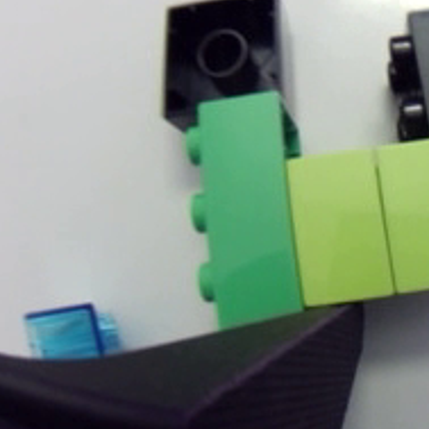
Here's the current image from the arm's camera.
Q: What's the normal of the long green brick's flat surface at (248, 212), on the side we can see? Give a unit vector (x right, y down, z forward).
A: x=-0.33, y=-0.11, z=-0.94
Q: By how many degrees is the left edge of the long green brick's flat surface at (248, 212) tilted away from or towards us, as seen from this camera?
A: 16 degrees away
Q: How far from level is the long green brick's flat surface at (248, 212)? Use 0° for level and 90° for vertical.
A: 2 degrees
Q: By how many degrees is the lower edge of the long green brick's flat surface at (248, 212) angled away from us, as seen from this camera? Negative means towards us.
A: -7
